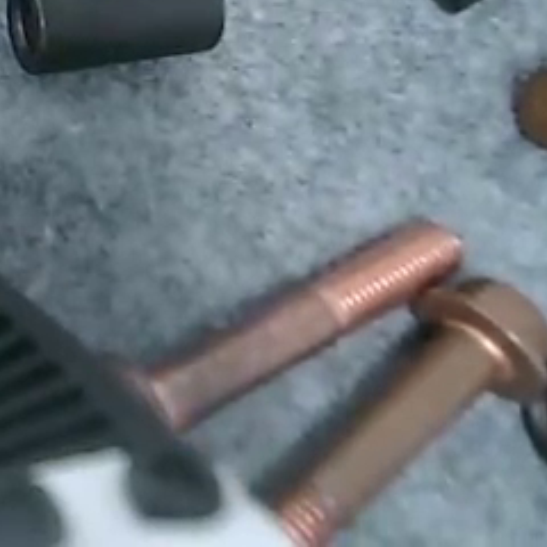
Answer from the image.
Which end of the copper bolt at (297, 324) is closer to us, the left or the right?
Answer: left
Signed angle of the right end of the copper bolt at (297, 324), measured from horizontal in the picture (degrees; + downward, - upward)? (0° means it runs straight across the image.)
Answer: -30
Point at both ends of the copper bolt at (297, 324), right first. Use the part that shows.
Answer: (453, 234) and (151, 410)
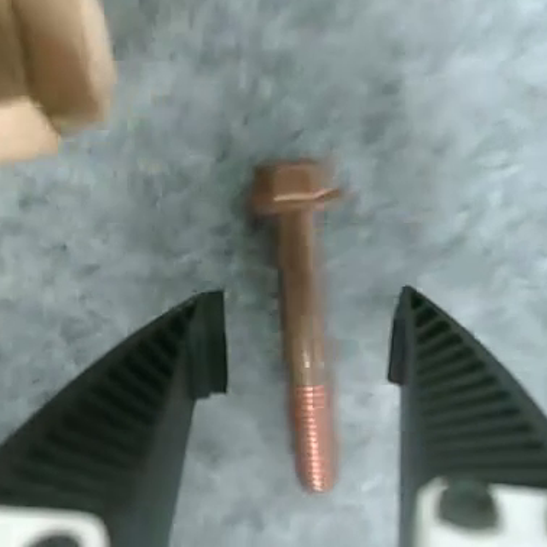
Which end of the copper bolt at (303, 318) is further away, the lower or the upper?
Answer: lower
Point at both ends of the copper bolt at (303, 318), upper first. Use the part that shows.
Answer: (289, 161) and (319, 491)
